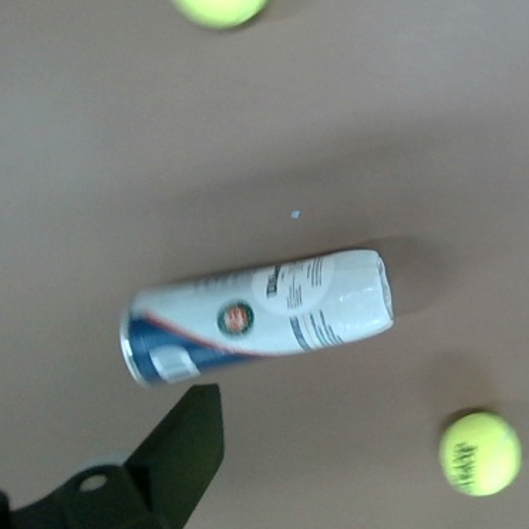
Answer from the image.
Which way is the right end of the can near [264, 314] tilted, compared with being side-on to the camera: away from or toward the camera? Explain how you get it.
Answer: Ends: right [389, 290]; left [120, 341]
Axis, left to right (right, down, forward): x=0.94, y=-0.17, z=-0.29
Result: Toward the camera.
